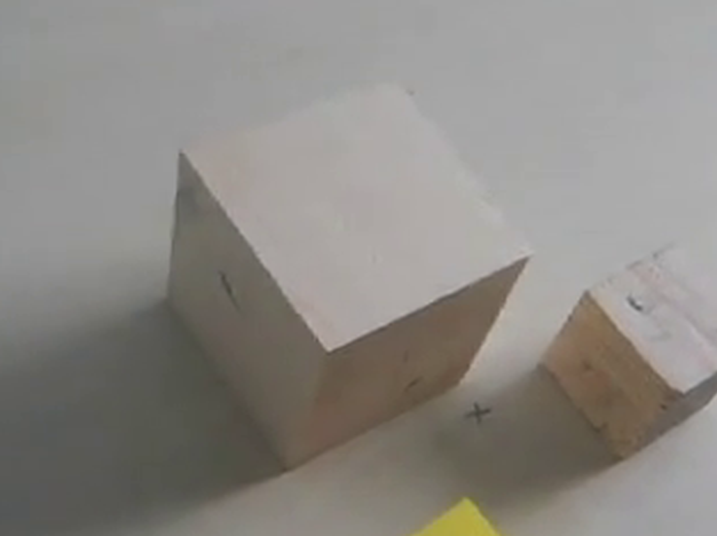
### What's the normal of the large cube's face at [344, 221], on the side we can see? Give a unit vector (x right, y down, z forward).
[0.19, -0.58, -0.79]

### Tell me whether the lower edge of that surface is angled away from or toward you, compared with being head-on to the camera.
toward me

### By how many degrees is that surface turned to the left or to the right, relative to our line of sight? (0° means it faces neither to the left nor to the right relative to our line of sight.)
13° to the right

